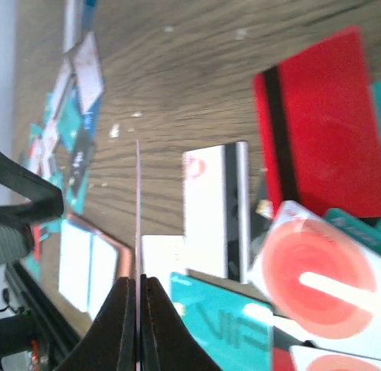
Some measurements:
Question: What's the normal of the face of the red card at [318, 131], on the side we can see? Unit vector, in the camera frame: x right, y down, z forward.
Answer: [-0.72, -0.02, -0.69]

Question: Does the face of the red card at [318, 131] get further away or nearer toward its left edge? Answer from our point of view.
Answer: Further away.

